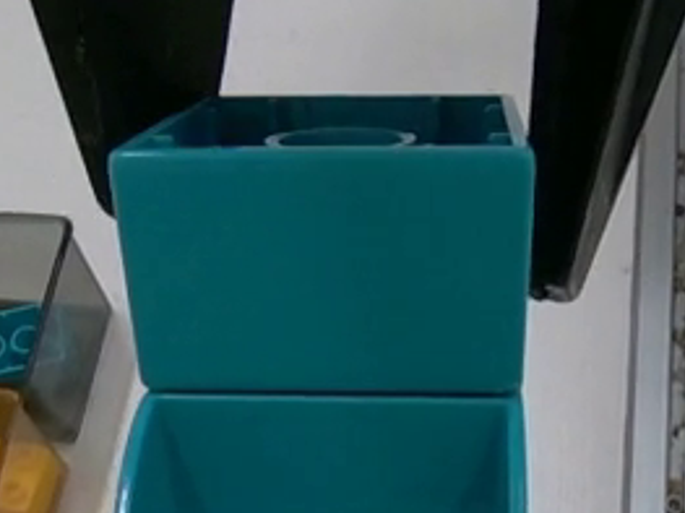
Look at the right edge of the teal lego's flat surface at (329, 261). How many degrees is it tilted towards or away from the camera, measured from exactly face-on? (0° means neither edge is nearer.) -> Towards by 7 deg
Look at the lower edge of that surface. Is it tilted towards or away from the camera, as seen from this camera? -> Away
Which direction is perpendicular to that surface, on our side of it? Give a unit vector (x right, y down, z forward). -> x=-0.11, y=0.26, z=-0.96
